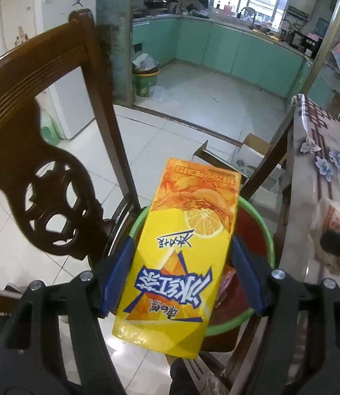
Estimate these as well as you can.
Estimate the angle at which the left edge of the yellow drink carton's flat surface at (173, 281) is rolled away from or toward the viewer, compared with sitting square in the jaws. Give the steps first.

Normal (right, down, forward): [-0.07, -0.47, -0.88]
Line between the fingertips: [1.00, 0.01, -0.06]
Result: 1 degree away from the viewer

